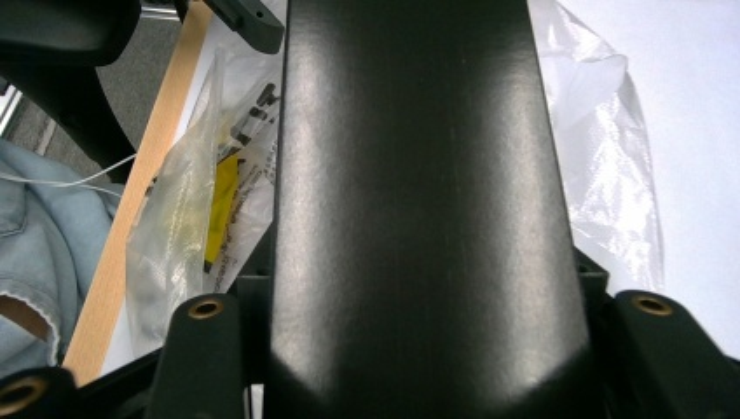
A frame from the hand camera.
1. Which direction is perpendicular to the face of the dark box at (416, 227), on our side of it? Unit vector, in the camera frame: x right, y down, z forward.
[0.01, -0.32, -0.95]
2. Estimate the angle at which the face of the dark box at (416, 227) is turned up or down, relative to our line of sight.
up by 16 degrees
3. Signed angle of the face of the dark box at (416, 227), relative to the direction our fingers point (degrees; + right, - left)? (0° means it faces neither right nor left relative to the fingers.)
0
